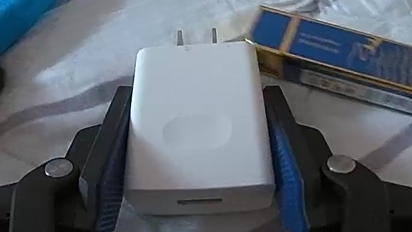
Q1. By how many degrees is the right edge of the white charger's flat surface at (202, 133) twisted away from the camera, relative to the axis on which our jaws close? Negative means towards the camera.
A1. -3

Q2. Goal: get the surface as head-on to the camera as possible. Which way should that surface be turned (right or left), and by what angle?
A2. Turn it 3° right.

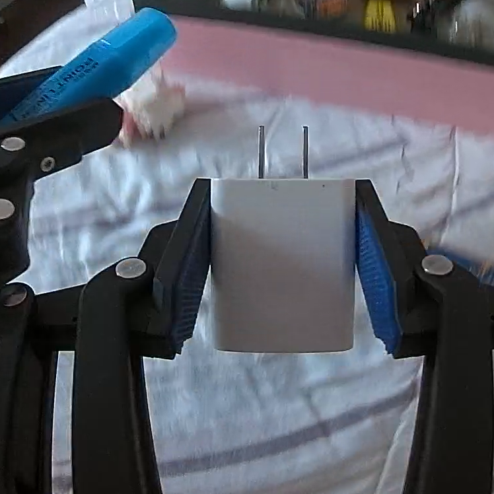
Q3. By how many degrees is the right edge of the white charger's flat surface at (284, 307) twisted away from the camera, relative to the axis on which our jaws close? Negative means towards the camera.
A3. -5

